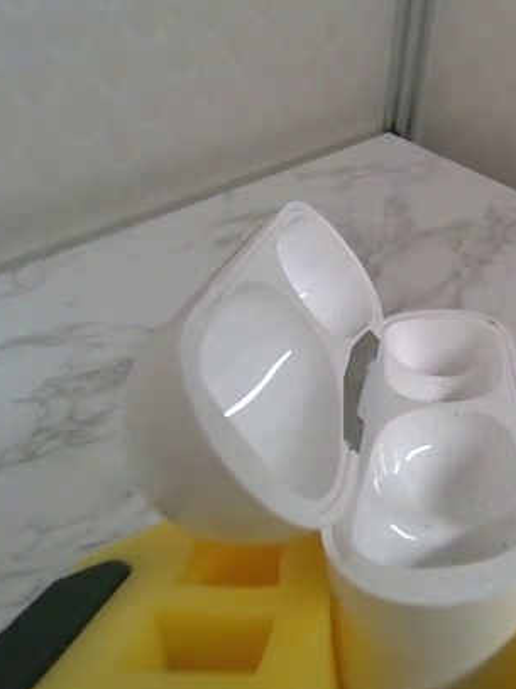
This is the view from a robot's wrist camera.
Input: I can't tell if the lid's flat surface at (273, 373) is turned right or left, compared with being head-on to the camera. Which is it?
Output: right
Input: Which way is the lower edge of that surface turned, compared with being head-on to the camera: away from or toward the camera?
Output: toward
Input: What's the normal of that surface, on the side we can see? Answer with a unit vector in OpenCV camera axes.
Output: [0.68, -0.51, -0.52]
